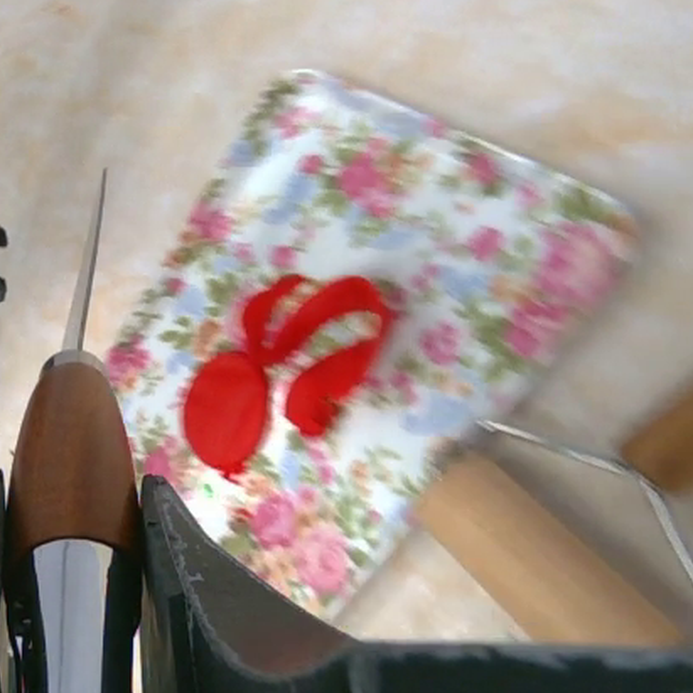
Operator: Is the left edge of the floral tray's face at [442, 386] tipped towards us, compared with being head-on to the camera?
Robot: No.
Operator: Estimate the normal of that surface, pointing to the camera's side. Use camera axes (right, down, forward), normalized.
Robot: x=-0.40, y=-0.18, z=-0.90
